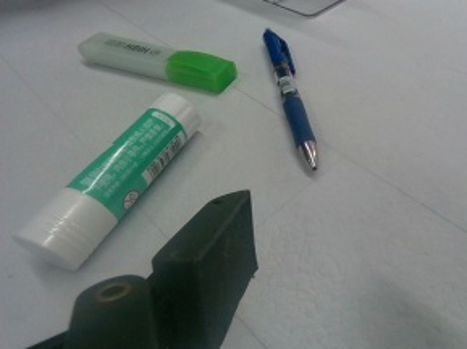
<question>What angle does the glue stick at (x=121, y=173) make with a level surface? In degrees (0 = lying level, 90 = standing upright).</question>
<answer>0°</answer>
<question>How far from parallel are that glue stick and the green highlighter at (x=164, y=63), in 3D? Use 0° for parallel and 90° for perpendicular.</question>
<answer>88°</answer>
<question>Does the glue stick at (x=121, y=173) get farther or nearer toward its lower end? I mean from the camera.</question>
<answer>nearer</answer>
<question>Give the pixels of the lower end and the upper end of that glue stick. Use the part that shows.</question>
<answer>(x=41, y=258) and (x=188, y=102)</answer>
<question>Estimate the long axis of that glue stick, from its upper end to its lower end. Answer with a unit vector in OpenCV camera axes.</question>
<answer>x=-0.48, y=0.72, z=-0.49</answer>
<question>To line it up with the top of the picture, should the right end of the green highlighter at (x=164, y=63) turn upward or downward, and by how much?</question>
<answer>turn it up by 12°</answer>
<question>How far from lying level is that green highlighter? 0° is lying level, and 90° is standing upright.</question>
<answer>0°</answer>
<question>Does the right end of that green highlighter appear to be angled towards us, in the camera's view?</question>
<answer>yes</answer>
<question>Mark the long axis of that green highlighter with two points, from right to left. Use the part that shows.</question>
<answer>(x=235, y=78) and (x=78, y=44)</answer>
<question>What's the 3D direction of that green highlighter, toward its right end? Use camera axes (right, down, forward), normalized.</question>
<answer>x=0.82, y=0.25, z=-0.52</answer>
